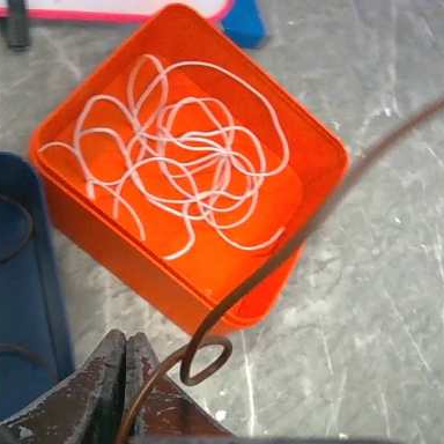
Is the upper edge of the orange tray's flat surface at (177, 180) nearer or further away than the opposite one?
further away
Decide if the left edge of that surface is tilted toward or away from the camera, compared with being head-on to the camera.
toward the camera
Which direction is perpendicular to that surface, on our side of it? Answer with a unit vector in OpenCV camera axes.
x=0.49, y=-0.31, z=-0.82
